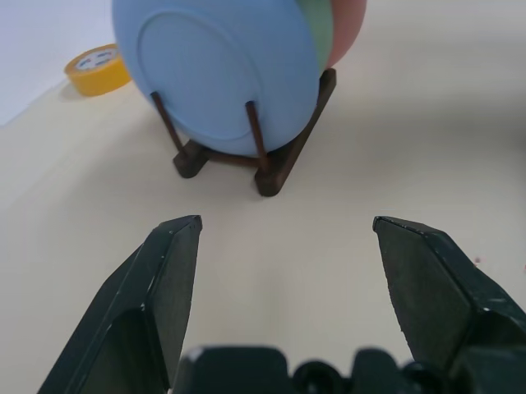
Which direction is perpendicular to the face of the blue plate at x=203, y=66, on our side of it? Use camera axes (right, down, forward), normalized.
[-0.37, 0.74, -0.56]

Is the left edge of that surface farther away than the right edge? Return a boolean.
true

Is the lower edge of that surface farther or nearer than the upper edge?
farther

